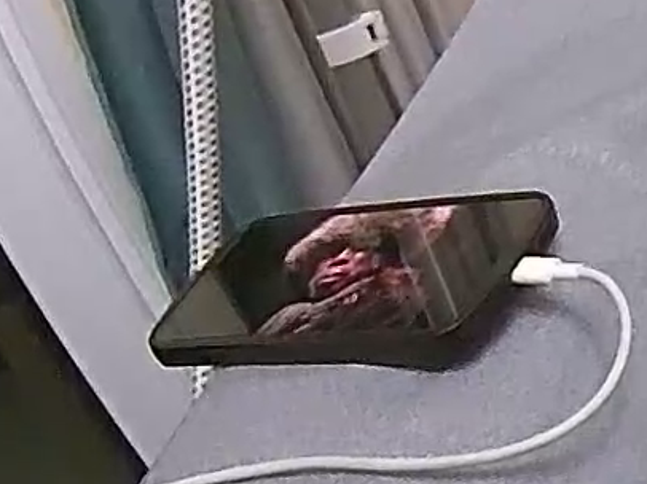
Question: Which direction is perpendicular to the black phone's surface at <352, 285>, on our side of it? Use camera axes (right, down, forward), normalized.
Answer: [-0.44, -0.78, -0.43]

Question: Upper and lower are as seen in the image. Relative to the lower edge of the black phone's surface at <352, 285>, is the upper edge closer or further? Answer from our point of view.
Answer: Further.

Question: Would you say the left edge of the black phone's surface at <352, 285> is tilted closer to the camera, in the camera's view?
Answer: No.

